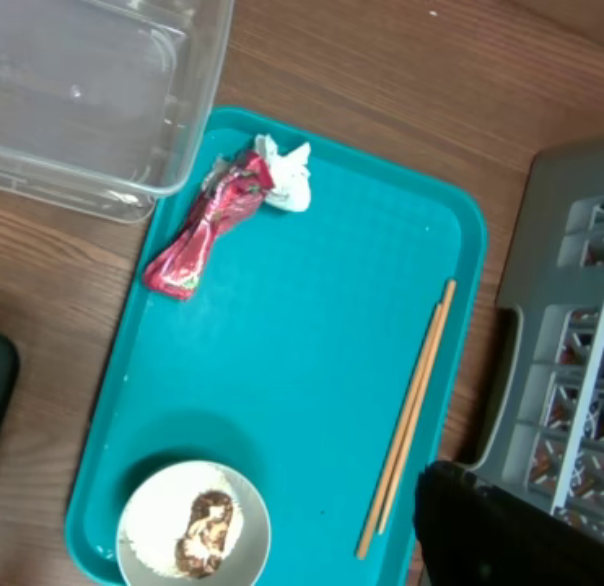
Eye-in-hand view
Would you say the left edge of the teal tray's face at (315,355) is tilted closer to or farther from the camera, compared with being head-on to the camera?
closer

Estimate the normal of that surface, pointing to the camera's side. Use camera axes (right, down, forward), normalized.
(0.40, -0.04, -0.92)

